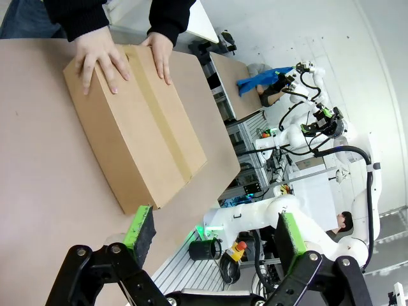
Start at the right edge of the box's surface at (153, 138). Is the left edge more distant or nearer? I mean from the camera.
nearer
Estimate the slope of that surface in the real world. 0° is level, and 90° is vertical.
1°
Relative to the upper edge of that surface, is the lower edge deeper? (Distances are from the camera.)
no
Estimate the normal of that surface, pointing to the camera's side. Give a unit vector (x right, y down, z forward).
x=0.83, y=-0.29, z=-0.48
